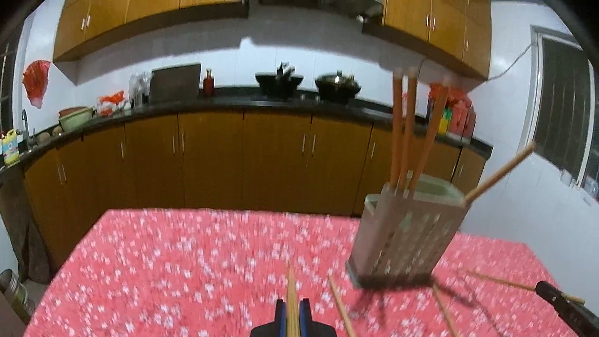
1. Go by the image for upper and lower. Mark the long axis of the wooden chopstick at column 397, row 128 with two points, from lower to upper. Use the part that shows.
column 393, row 187 and column 396, row 69
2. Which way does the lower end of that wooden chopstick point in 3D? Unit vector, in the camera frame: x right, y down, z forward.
x=0.20, y=0.80, z=0.56
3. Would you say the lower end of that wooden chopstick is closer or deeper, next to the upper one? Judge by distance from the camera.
deeper
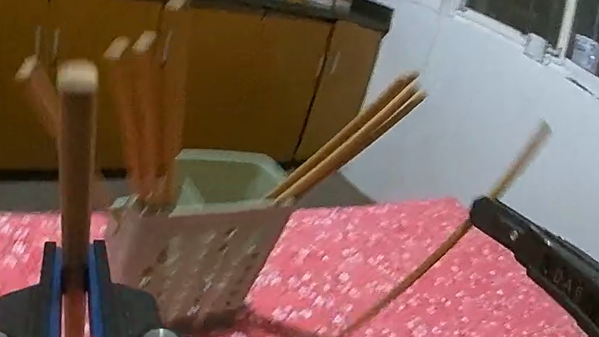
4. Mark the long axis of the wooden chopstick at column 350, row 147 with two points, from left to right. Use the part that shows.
column 279, row 204 and column 417, row 86
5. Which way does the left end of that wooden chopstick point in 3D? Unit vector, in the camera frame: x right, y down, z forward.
x=-0.74, y=0.57, z=0.35
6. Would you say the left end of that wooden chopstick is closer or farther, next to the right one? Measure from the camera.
farther
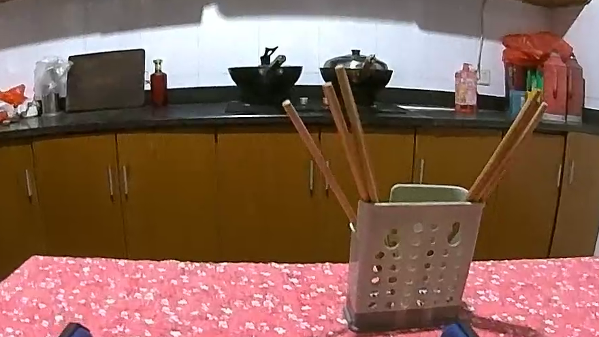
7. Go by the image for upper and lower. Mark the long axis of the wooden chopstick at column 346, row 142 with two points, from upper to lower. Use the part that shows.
column 325, row 82 and column 365, row 202
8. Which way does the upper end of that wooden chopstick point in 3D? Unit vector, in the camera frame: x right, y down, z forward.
x=-0.34, y=-0.85, z=-0.40
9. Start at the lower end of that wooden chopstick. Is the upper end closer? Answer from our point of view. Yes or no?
yes
